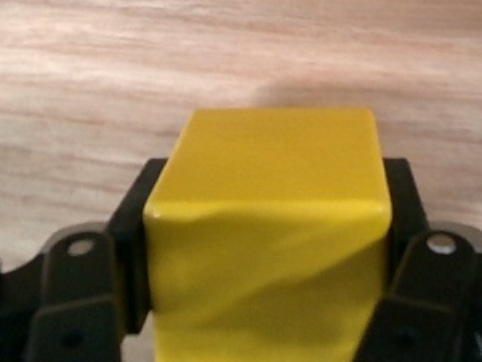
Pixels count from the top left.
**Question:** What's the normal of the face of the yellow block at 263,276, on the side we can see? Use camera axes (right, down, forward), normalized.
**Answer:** [-0.09, 0.48, -0.87]

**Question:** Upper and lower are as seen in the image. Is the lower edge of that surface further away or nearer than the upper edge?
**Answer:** further away

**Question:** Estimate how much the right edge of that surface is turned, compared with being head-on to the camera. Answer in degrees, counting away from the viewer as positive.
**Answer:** -4

